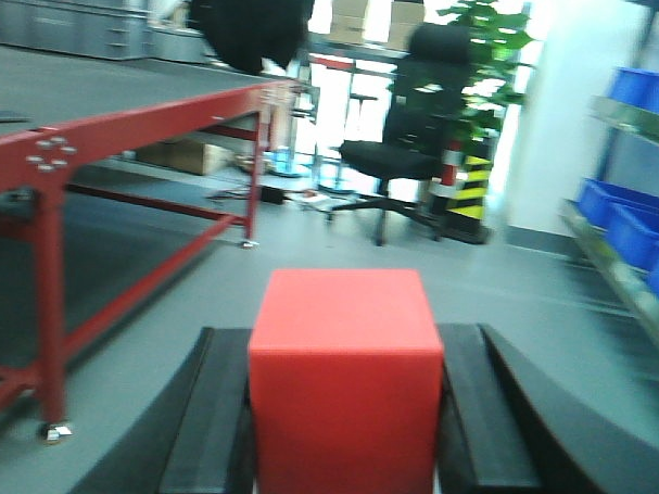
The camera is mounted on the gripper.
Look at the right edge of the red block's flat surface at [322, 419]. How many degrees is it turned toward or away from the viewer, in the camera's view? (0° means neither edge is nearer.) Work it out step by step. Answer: Normal (right, down, forward): (0.03, 0.39, -0.92)
Result: away by 1°
